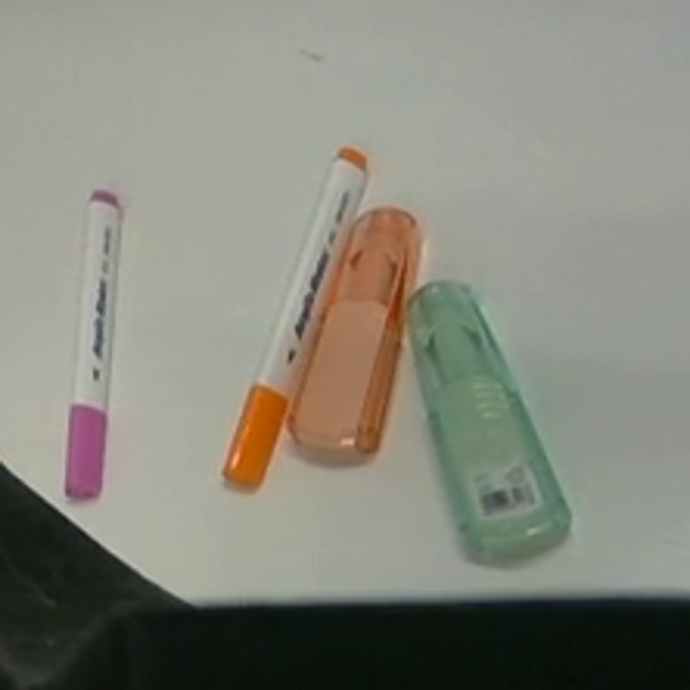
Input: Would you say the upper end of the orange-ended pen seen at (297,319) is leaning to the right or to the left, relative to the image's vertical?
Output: right
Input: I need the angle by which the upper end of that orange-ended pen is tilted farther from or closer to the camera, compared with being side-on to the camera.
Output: 25° farther
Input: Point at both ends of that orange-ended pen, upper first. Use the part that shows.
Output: (356,148) and (237,487)
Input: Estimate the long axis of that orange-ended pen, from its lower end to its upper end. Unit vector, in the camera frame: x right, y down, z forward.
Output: [0.29, -0.87, 0.41]
